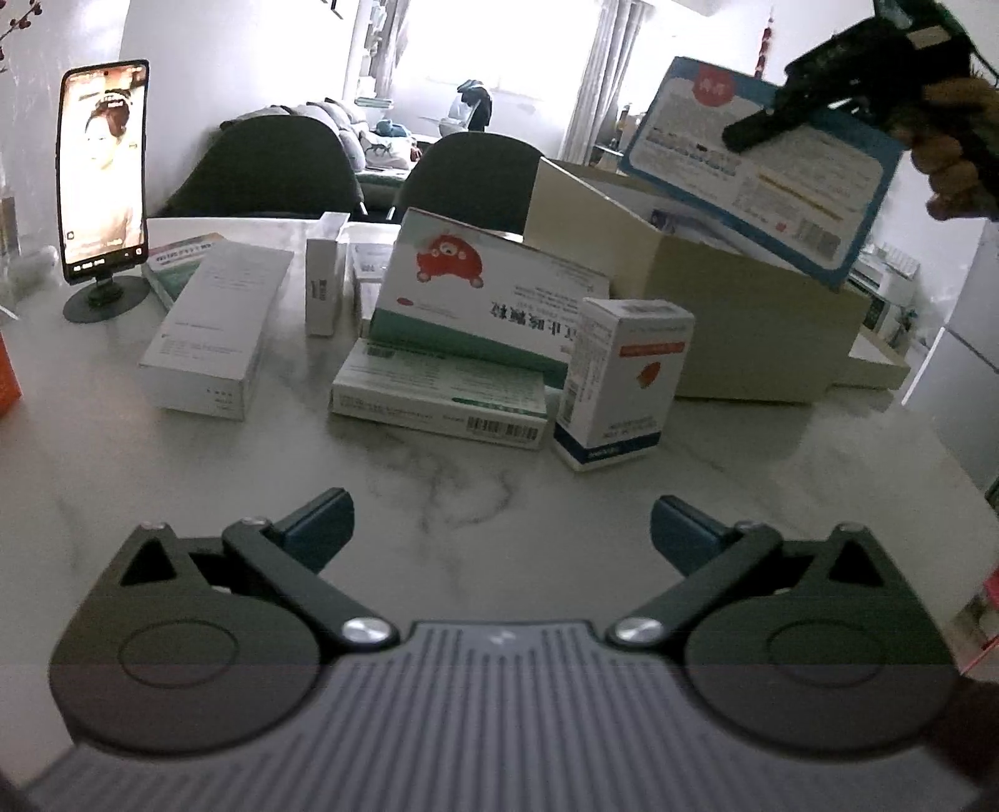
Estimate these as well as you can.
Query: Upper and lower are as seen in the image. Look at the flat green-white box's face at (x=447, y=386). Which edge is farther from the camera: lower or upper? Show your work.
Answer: Normal (right, down, forward): x=0.19, y=-0.77, z=-0.61
Result: Upper.
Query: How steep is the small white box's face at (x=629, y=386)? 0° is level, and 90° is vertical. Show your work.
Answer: Normal (right, down, forward): x=0.45, y=0.47, z=-0.76
Up: x=0.19, y=-0.79, z=-0.59
Result: 81 deg.
